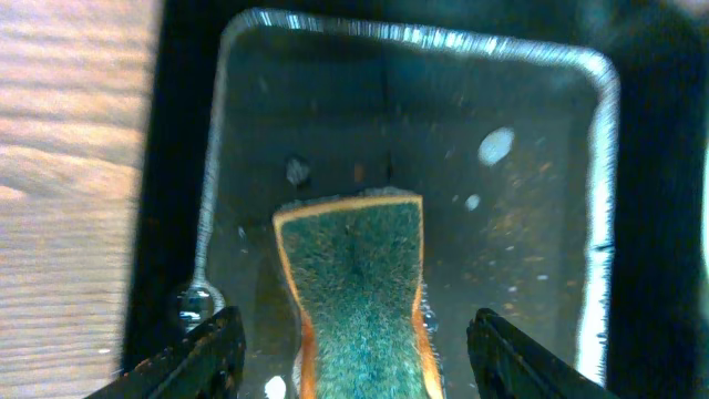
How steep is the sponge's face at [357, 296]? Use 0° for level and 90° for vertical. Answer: 1 degree
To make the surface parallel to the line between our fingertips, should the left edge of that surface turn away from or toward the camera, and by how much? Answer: turn it 3 degrees away from the camera
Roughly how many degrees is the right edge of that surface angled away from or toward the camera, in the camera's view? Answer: 4 degrees away
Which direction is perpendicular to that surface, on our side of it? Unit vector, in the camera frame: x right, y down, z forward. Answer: [0.05, -0.06, -1.00]
